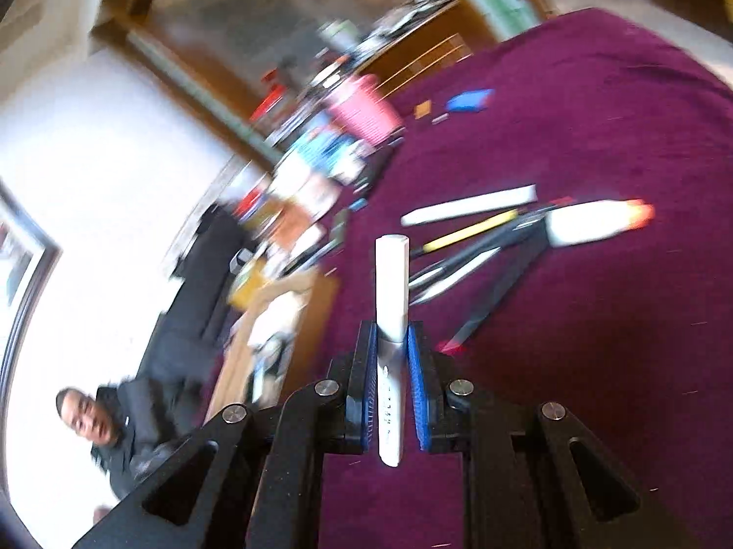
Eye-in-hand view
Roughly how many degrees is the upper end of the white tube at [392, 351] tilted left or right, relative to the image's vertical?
0°
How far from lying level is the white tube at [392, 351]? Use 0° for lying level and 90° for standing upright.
40°
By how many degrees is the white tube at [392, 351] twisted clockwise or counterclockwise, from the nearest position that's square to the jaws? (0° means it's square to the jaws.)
0°
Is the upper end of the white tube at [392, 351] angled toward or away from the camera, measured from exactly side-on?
Toward
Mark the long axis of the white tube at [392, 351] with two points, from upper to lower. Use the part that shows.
[392, 235] and [392, 466]
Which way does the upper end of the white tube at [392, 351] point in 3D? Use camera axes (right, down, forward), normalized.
x=-0.02, y=-0.96, z=-0.26
